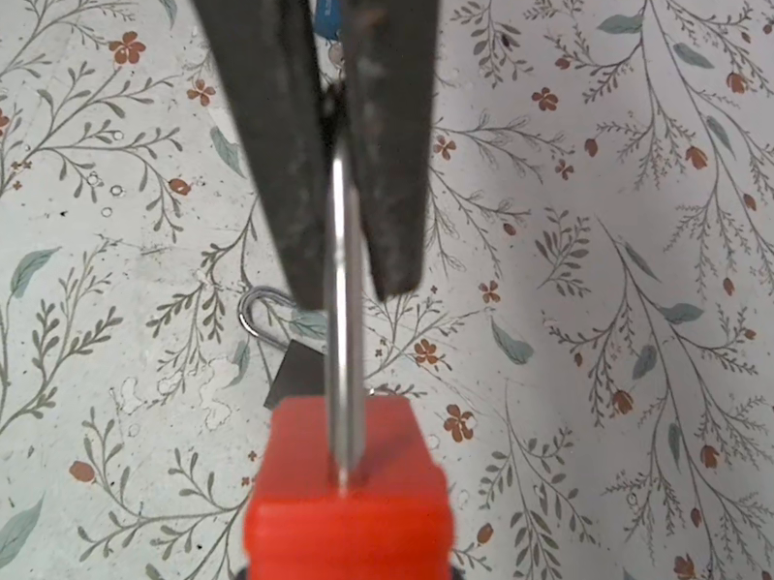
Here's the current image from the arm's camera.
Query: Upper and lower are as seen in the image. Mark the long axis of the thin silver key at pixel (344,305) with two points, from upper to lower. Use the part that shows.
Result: (341,131) and (346,488)
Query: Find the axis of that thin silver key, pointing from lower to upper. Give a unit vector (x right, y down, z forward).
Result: x=-0.01, y=-0.99, z=-0.11
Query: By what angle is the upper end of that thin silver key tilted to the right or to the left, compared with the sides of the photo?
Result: 1 deg to the left
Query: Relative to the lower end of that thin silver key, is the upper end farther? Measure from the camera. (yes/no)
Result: no
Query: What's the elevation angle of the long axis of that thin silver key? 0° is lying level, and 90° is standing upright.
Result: 23 deg
